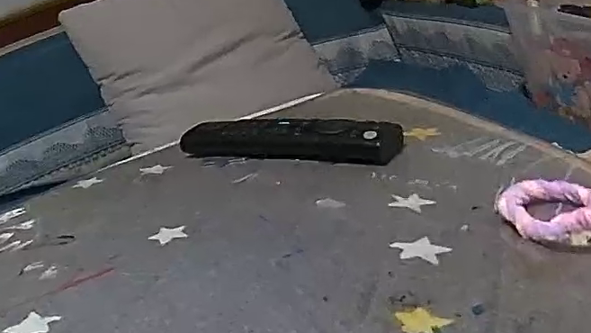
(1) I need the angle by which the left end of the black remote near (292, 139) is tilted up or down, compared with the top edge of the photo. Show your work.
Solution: Ends: left (180, 140); right (403, 145)
Result: Up by 1 deg
